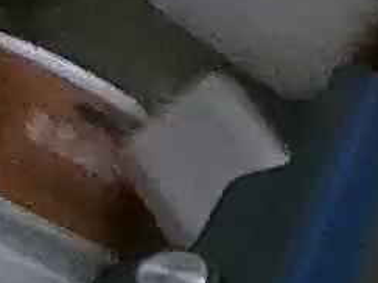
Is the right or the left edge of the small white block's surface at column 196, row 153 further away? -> left
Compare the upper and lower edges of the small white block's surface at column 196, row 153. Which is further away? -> upper
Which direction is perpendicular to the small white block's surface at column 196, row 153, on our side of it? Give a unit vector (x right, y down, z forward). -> [-0.45, -0.37, -0.82]
